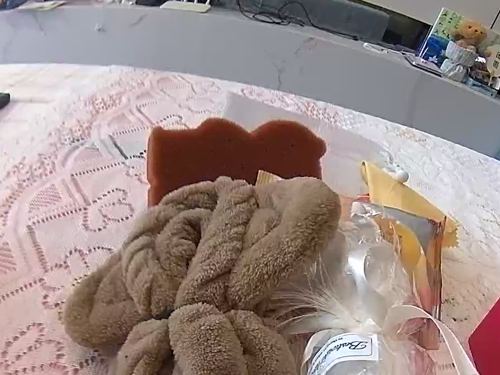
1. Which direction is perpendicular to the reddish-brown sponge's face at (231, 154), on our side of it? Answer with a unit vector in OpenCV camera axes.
(0.31, -0.13, -0.94)
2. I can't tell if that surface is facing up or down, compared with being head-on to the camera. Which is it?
Up.
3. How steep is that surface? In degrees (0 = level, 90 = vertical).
49 degrees.
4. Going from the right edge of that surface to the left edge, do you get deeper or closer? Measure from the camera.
Closer.
